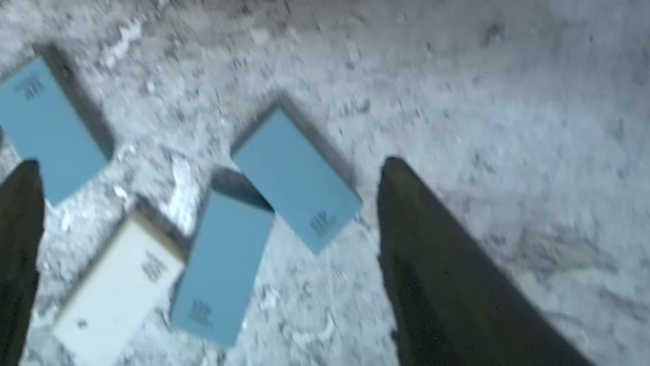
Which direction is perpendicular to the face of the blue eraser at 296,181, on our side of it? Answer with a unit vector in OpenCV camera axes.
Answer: x=0.23, y=0.37, z=-0.90
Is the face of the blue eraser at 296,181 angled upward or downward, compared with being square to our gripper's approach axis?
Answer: upward
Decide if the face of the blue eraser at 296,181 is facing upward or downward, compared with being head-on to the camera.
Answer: downward
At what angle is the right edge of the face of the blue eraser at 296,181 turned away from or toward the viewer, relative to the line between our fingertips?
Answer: 2 deg away from the viewer
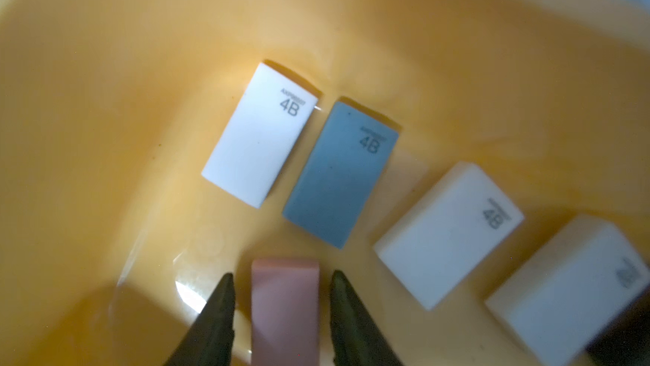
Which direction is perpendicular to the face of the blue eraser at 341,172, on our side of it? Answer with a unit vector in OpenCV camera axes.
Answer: x=0.09, y=0.13, z=-0.99
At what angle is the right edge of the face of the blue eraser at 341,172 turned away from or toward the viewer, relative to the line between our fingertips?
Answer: 4 deg toward the viewer
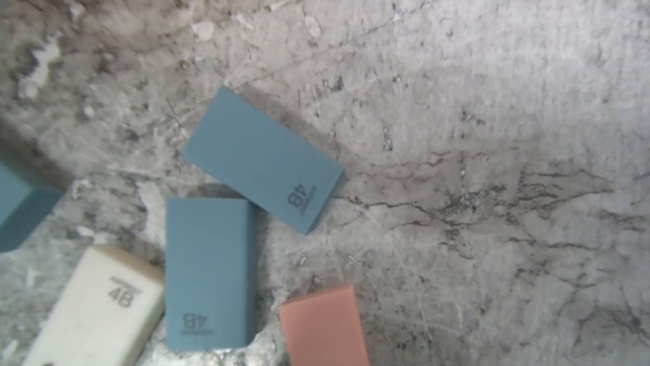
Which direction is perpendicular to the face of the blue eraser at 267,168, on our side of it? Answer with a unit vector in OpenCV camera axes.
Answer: x=-0.12, y=-0.14, z=-0.98
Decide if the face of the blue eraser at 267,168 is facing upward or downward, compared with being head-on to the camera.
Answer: upward
